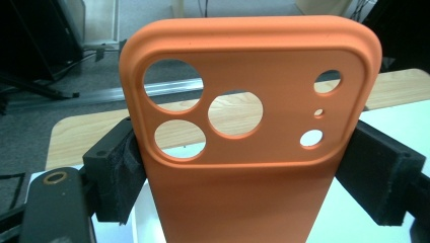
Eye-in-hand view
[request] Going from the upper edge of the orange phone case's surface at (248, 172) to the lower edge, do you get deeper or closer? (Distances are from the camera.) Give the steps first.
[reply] Normal (right, down, forward): (0.00, 0.51, -0.86)
Result: Deeper
